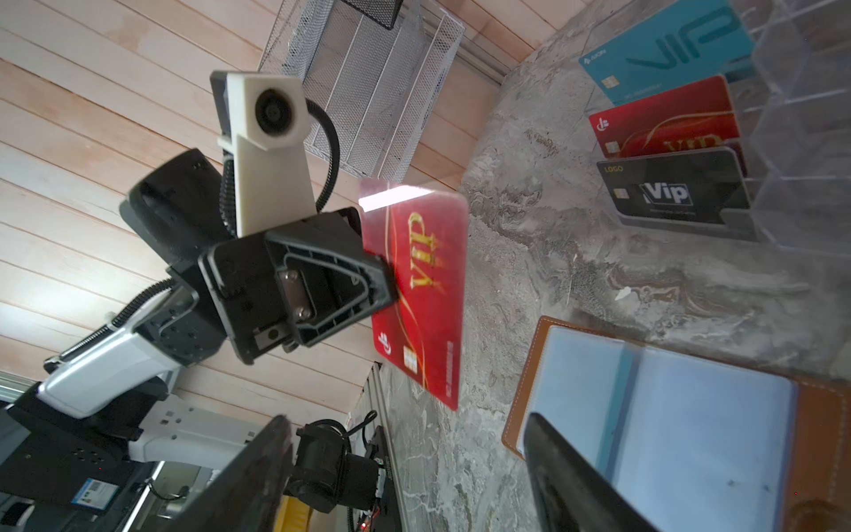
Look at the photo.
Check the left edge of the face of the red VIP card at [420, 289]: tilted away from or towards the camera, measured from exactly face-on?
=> Away from the camera
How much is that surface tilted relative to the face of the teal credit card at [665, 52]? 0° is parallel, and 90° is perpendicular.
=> 49 degrees
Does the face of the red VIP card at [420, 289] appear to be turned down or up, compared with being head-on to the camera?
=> Down
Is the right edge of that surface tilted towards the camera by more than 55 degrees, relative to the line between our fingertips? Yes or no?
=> No
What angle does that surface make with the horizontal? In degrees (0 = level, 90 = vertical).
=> 48 degrees
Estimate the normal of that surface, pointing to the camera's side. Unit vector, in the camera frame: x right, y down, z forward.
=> (-0.68, 0.32, -0.66)
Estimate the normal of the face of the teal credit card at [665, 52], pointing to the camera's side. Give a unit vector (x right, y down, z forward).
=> (-0.66, 0.75, 0.04)
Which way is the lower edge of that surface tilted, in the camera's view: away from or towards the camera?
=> Away from the camera
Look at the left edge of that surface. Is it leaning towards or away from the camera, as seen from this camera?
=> Away from the camera
